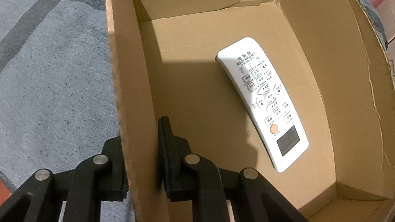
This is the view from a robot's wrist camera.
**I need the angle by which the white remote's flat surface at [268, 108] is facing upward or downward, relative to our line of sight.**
Up by 7°

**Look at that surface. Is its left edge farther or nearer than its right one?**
Nearer

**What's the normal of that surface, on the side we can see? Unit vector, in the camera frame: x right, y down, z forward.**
[0.18, -0.08, -0.98]

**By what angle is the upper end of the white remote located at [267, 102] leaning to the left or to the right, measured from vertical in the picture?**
Left by 26°

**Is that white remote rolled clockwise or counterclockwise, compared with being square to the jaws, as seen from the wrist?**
CCW

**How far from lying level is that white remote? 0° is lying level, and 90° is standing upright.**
7°

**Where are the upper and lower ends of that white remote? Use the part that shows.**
[233, 42] and [294, 165]

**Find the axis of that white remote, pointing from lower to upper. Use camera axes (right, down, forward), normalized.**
[-0.48, -0.88, -0.01]

